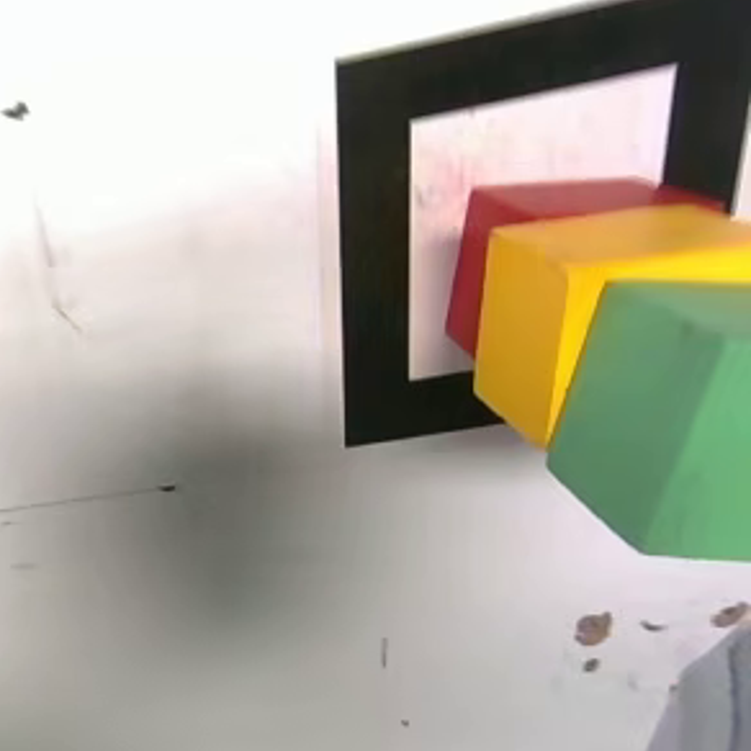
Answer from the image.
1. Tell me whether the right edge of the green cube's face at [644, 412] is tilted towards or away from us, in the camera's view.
Towards.
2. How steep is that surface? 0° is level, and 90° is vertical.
86°.
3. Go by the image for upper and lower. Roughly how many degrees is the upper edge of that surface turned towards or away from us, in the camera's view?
Towards by 1°.
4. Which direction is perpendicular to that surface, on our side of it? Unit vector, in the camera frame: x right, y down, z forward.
x=-0.93, y=0.02, z=-0.37
